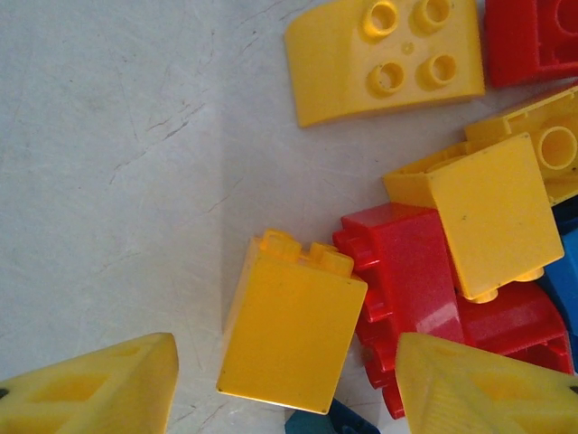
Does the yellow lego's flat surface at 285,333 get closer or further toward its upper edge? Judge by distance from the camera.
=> Closer.
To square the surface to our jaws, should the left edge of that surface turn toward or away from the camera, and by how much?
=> Turn it away from the camera by 7°.
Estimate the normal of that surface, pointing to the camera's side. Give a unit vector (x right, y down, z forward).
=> [0.13, 0.08, -0.99]
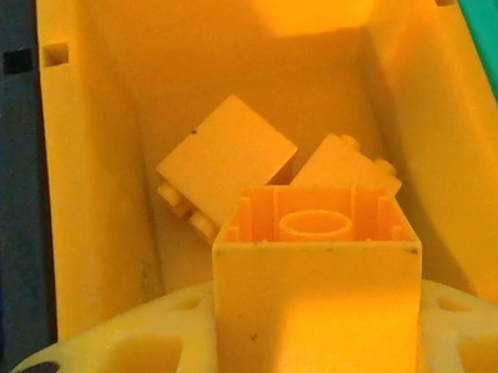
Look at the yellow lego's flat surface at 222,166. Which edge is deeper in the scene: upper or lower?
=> The upper edge.
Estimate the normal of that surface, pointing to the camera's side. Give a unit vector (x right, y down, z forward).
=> [0.01, -0.26, -0.97]
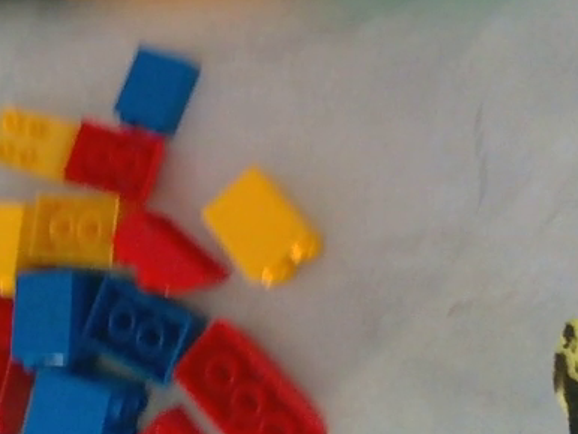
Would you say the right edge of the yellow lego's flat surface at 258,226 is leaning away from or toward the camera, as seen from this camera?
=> Toward the camera.
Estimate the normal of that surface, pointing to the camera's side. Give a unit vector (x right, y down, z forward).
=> [-0.24, -0.10, -0.96]
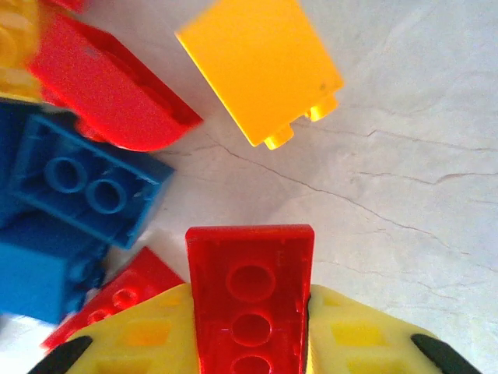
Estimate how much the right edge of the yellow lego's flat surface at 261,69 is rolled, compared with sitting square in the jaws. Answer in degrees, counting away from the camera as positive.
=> -2
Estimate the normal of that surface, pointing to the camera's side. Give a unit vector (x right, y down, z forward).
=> [-0.03, 0.29, -0.96]
